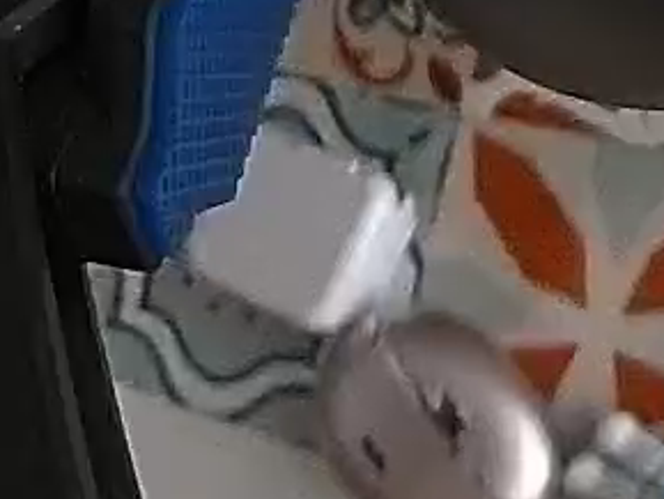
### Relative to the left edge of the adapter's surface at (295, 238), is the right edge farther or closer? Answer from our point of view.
closer

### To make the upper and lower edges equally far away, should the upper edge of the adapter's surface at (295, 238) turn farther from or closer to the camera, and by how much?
turn it 8° closer to the camera

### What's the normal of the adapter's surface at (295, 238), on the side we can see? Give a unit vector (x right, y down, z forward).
(-0.35, -0.12, -0.93)

